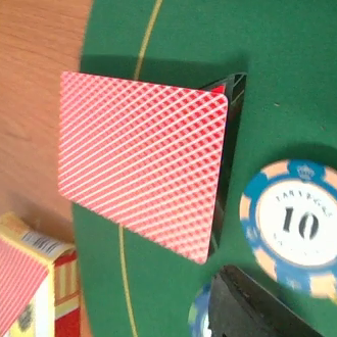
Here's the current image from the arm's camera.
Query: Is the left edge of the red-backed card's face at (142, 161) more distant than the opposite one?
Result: Yes.
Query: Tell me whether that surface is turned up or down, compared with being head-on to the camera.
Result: Down.
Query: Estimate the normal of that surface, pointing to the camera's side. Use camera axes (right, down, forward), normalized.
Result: (-0.59, 0.18, -0.78)
